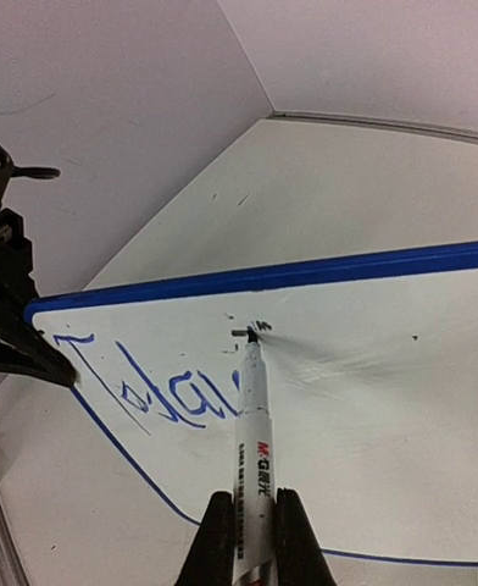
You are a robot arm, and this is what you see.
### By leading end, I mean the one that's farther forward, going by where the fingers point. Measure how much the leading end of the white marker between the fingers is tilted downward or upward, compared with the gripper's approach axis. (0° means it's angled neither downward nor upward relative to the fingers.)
Upward by 3°

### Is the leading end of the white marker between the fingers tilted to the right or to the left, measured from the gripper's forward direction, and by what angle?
0°

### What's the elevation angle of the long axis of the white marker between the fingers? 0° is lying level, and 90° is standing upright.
17°

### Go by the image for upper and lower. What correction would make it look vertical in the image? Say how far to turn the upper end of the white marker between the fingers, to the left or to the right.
0°

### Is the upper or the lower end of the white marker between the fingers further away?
The upper end

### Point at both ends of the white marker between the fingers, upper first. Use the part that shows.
(254, 330) and (254, 585)

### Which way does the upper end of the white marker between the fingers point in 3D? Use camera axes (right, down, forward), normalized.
[0.03, -0.48, 0.88]

